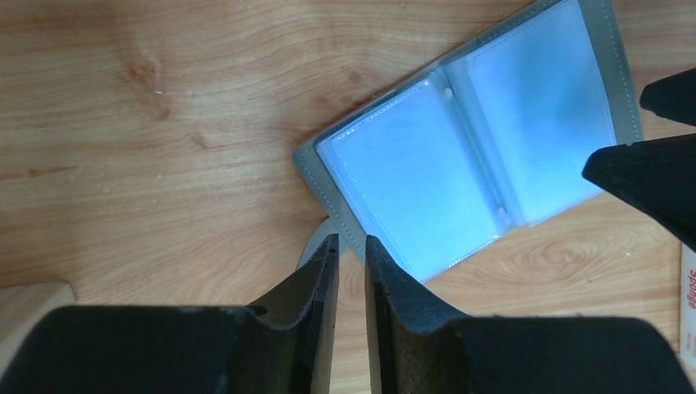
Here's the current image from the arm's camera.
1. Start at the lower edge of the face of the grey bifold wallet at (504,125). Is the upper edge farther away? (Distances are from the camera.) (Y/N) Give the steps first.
Normal (right, down, forward): [0.09, 0.35, -0.93]
Result: N
